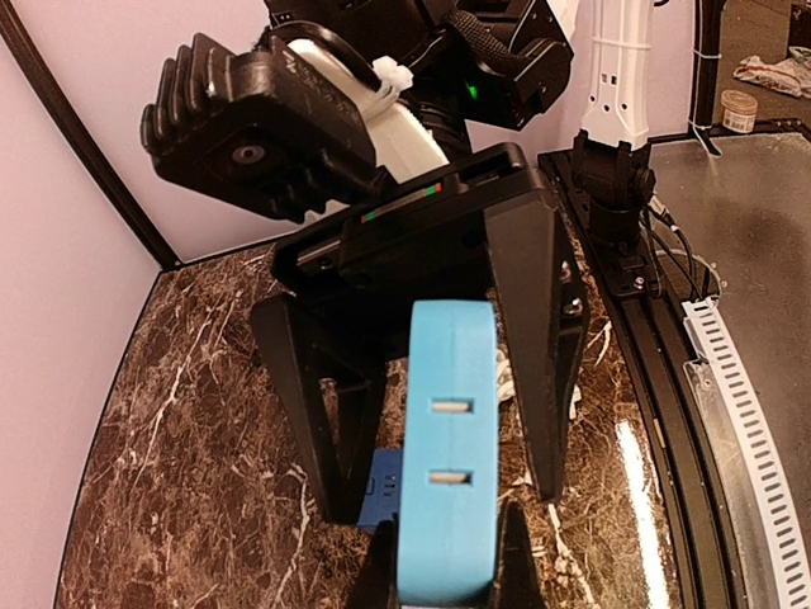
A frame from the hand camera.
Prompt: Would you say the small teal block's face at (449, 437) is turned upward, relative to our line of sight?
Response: yes

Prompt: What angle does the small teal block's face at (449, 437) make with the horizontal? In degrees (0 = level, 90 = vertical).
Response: 18 degrees

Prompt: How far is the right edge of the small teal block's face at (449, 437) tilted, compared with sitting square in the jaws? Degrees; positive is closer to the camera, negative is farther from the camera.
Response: 4

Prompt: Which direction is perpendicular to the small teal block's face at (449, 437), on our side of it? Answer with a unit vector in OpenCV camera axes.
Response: [-0.07, -0.44, -0.90]

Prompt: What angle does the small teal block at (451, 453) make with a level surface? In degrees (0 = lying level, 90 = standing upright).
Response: 14 degrees

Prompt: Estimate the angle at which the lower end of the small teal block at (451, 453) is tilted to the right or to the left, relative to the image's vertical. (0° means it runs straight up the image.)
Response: 1 degree left

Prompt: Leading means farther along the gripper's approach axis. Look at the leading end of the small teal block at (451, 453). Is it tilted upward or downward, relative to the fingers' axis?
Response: up

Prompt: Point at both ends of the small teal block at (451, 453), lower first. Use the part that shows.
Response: (446, 606) and (451, 301)

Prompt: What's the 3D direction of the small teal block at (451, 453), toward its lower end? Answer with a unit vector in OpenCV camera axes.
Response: [-0.03, 0.90, -0.43]

